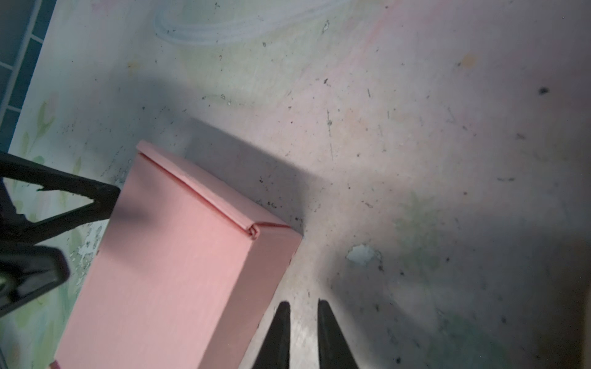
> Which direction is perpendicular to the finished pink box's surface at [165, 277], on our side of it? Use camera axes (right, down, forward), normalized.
x=-0.39, y=-0.16, z=-0.91
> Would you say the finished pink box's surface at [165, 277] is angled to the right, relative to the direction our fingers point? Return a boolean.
False
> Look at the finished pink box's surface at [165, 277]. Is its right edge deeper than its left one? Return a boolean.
False
